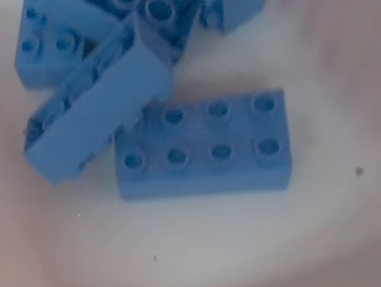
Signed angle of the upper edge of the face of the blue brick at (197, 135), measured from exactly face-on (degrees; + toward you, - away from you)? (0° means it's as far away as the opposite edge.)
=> -20
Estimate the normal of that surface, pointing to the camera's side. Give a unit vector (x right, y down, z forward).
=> (-0.01, -0.34, -0.94)
